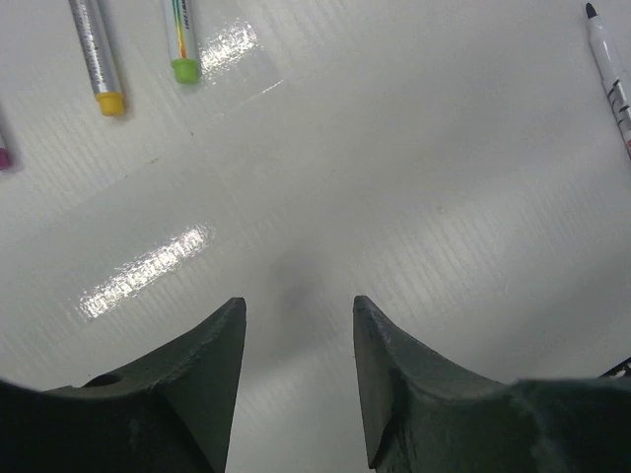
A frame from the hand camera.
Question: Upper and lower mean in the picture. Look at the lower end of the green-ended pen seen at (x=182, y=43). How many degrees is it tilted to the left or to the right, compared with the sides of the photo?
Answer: 8 degrees to the right

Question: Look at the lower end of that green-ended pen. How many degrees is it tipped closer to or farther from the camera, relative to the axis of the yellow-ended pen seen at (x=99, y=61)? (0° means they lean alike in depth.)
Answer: 2 degrees farther from the camera

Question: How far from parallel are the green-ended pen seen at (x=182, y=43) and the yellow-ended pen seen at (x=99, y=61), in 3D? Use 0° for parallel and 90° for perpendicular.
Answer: 6 degrees

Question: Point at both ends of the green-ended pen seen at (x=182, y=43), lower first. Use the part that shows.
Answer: (x=188, y=83) and (x=176, y=0)

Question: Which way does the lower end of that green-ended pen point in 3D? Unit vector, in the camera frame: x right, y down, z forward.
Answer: [0.11, 0.99, 0.12]

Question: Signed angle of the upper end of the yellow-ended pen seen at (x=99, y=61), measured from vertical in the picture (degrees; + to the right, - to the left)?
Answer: -14

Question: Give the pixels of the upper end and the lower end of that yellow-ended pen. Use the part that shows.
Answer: (x=83, y=0) and (x=112, y=115)

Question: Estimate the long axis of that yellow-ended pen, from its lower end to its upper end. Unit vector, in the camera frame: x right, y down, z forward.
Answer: [-0.20, -0.97, -0.10]

